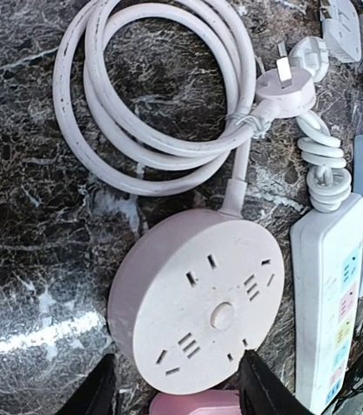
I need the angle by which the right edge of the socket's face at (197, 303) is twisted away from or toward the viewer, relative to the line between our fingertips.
Away from the viewer by 33°
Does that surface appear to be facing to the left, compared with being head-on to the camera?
No
